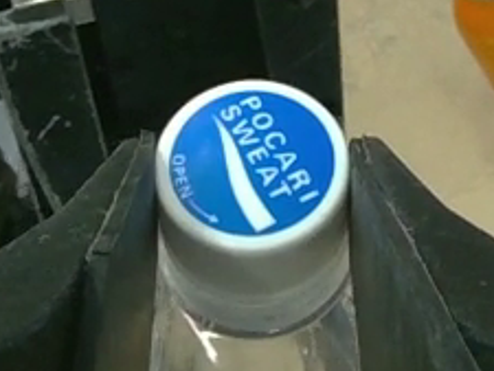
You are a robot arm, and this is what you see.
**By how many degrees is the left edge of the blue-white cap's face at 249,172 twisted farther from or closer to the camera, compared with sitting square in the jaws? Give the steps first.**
Normal (right, down, forward): [-0.06, -0.51, -0.86]
Line between the fingertips: [1.00, 0.00, -0.01]
Result: farther by 3°

